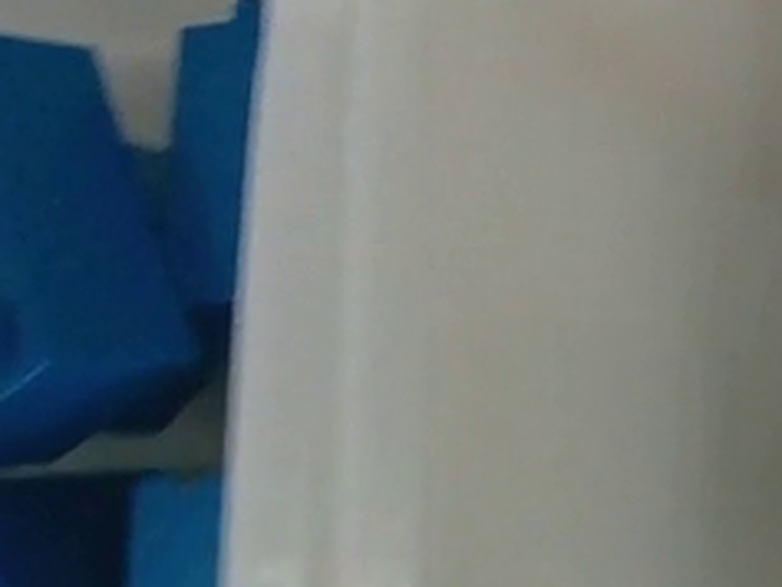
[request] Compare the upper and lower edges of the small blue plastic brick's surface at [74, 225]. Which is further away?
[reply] the upper edge
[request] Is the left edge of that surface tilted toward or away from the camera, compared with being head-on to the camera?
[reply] toward the camera
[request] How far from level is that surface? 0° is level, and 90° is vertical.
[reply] 69°
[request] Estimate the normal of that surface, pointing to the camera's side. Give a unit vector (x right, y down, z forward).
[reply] [0.52, -0.45, -0.72]
